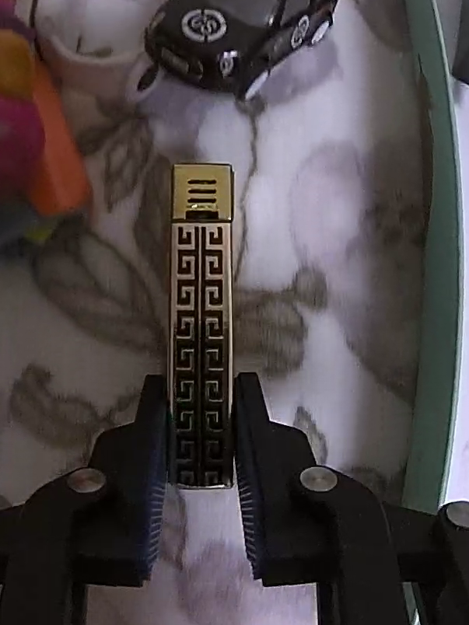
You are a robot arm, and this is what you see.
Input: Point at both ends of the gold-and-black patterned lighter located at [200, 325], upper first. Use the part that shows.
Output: [200, 164] and [199, 487]
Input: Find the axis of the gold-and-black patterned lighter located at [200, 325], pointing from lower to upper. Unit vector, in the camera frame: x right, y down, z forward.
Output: (0.00, -1.00, 0.02)
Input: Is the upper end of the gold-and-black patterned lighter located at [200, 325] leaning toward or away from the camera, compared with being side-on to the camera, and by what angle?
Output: 0 deg
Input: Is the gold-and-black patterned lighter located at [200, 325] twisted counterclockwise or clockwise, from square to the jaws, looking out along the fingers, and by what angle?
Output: 0 deg
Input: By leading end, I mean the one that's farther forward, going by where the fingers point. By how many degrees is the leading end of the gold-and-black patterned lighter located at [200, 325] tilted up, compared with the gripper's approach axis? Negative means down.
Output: 68
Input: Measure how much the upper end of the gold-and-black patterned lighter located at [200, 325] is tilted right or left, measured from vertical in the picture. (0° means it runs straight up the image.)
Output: 0 deg
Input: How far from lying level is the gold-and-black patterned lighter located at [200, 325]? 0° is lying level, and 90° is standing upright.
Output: 5 deg
